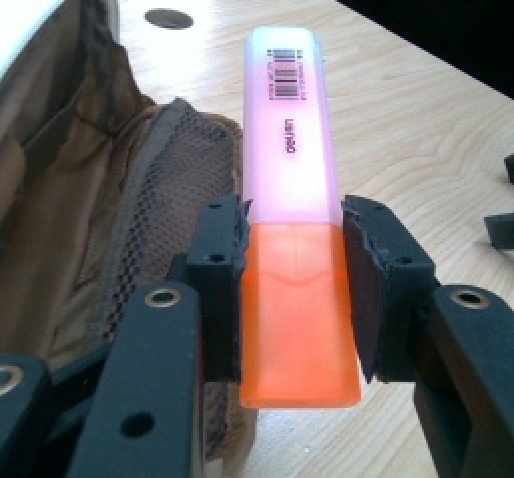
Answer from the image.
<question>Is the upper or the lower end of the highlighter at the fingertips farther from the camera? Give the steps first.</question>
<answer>Ends: upper (279, 26); lower (307, 408)
Axis, lower to upper (right, down, forward): (-0.02, -0.88, 0.47)
Result: Upper.</answer>
